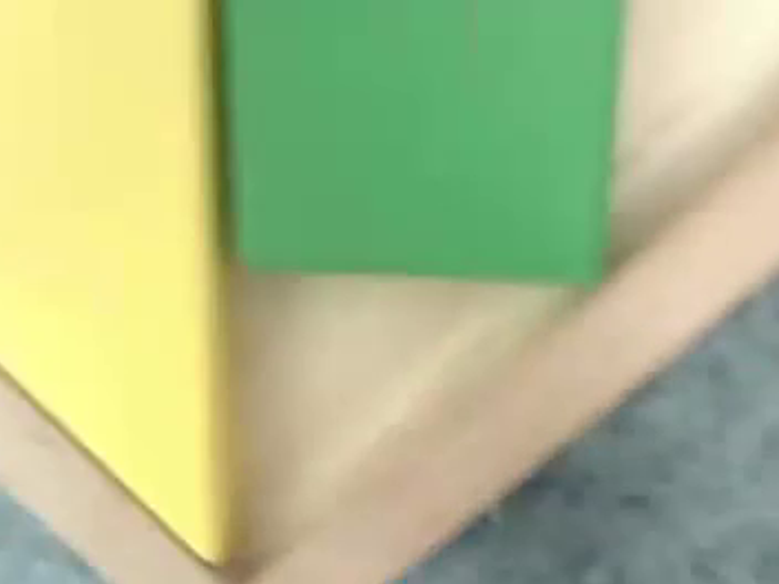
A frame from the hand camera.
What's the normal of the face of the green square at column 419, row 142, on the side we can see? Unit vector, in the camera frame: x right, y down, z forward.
x=-0.09, y=0.16, z=-0.98
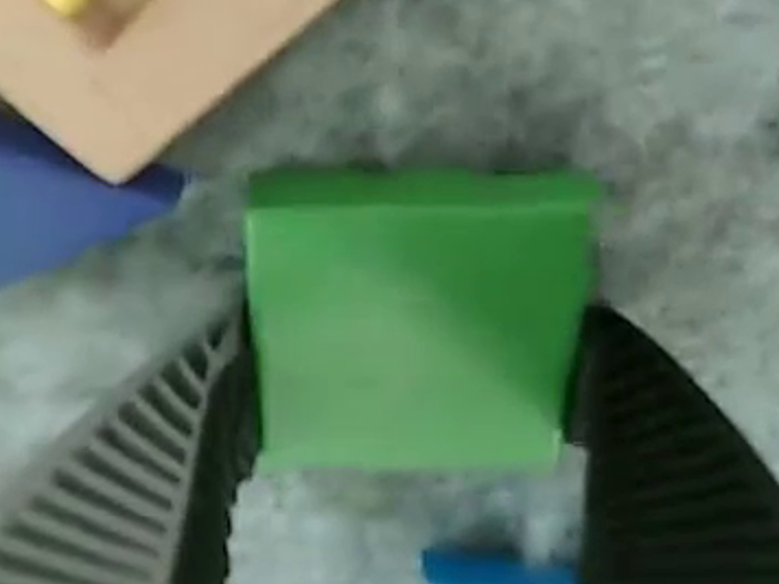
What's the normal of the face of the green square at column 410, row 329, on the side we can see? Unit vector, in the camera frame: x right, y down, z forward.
x=0.05, y=0.58, z=-0.81
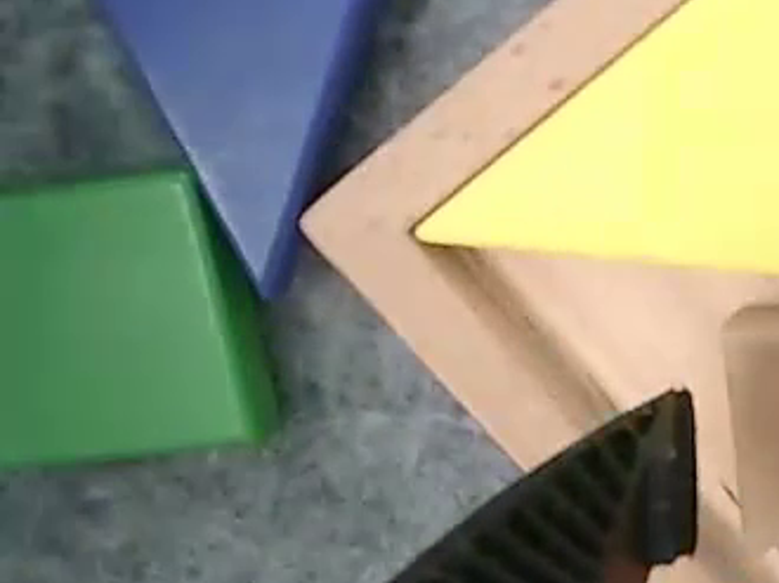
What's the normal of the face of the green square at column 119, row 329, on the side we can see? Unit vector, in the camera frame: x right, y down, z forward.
x=-0.31, y=0.22, z=-0.93
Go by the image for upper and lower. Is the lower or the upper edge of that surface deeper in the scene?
the lower edge
